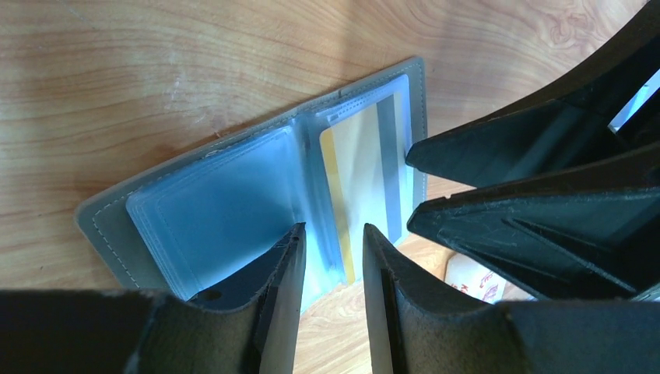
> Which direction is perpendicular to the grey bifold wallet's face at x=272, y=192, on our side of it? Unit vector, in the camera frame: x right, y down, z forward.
(0.58, 0.31, -0.75)
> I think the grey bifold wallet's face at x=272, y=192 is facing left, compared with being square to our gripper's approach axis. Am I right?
nope
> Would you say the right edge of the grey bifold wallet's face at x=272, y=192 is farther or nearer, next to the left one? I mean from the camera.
farther
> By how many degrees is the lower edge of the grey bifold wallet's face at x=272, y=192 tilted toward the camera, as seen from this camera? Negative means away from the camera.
-21
